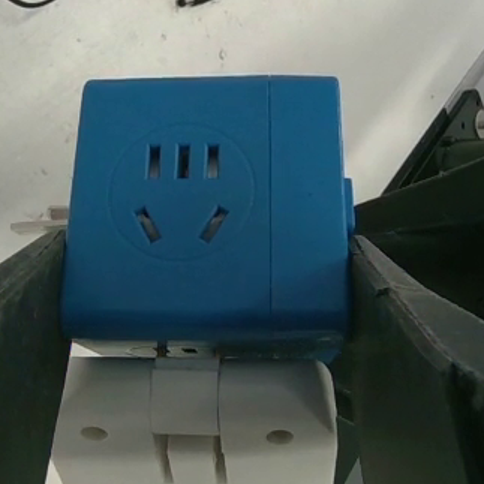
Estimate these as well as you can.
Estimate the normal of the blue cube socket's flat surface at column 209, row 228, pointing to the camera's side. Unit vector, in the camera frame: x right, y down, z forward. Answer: x=-0.05, y=-0.29, z=-0.96
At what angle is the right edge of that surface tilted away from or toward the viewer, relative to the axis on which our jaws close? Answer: Toward by 3°.
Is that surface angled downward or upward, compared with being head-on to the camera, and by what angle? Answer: Up by 18°.
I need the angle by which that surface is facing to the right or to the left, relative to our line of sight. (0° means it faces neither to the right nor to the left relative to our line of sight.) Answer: Left by 6°.
